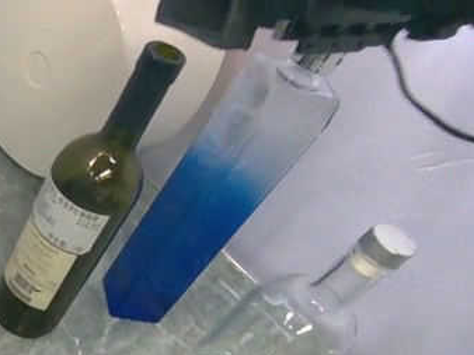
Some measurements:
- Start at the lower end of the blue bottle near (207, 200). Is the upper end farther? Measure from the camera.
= No
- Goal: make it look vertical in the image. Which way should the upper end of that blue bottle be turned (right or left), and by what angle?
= Turn it 37° left
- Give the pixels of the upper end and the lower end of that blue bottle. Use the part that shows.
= (316, 57) and (117, 318)
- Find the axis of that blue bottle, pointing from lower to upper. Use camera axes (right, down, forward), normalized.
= [0.50, -0.72, -0.47]
